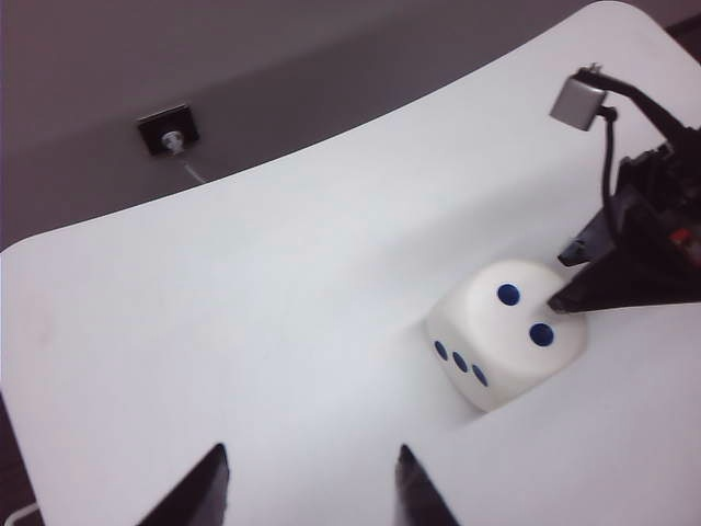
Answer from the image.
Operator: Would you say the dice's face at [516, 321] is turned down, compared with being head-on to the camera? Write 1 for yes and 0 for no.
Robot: 0
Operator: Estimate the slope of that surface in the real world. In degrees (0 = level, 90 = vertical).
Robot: 1°.
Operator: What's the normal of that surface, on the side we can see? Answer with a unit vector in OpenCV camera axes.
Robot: [0.03, -0.43, -0.90]
